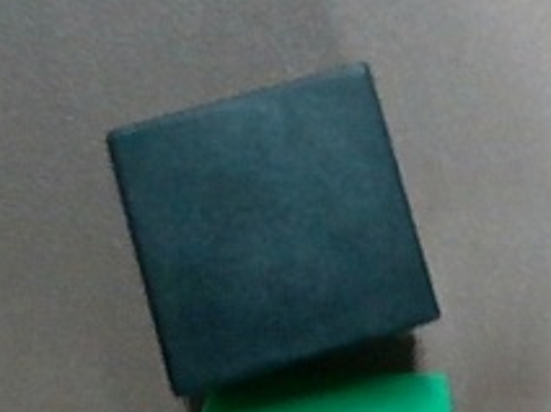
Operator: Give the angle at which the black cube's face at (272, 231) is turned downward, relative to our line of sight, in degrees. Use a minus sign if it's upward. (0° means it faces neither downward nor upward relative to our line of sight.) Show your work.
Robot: Normal (right, down, forward): [0.00, -0.03, -1.00]
Result: 0
